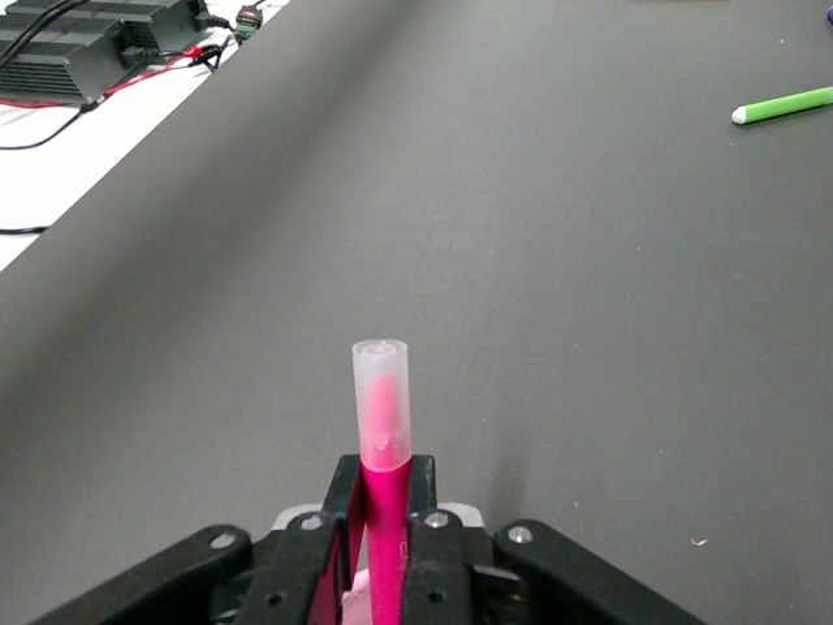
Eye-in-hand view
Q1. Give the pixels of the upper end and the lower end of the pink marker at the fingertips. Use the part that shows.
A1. (x=381, y=340) and (x=390, y=624)

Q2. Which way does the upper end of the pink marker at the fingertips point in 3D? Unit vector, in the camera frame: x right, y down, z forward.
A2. [-0.01, -0.97, -0.25]

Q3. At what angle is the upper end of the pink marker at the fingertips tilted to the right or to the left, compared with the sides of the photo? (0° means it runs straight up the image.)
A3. Left by 2°.

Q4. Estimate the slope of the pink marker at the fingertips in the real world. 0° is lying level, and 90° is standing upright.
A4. 55°.

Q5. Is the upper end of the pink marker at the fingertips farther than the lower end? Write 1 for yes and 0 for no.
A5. 0

